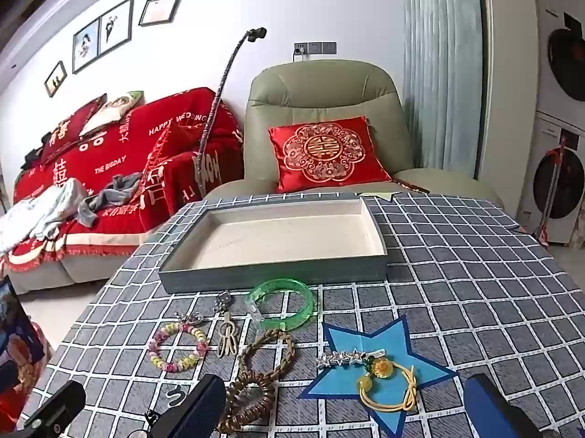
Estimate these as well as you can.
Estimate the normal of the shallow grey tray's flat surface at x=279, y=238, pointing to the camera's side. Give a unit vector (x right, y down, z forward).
(-0.10, -0.92, -0.39)
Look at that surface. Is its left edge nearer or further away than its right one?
Further away
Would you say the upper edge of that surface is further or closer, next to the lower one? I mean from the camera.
Further
